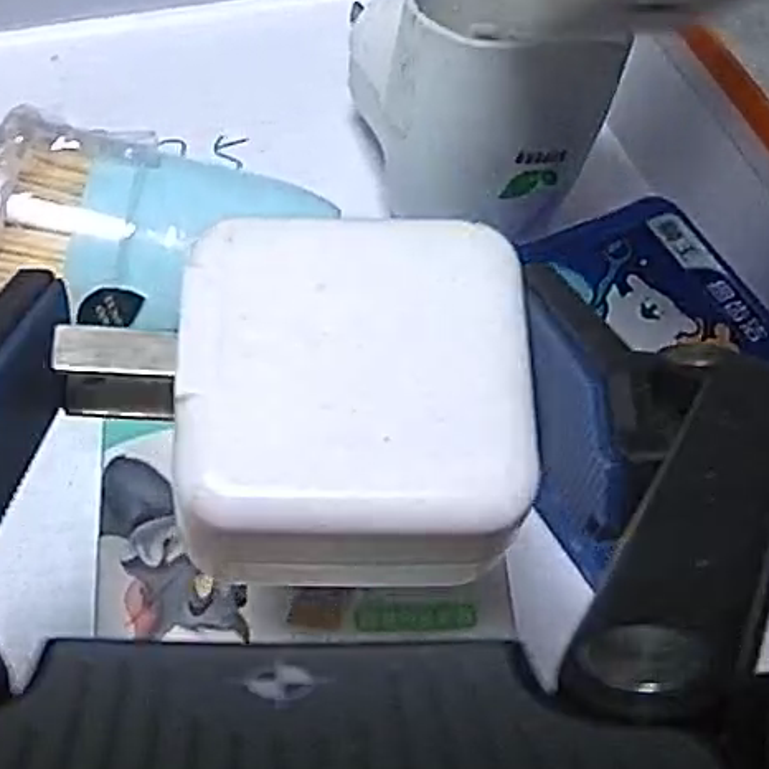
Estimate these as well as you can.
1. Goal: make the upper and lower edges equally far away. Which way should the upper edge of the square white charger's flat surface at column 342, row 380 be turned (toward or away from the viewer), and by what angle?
Turn it toward the viewer by 29 deg.
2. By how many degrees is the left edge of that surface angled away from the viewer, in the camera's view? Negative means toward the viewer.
-1
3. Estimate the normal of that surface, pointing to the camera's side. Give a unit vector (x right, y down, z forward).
x=0.05, y=-0.48, z=-0.88
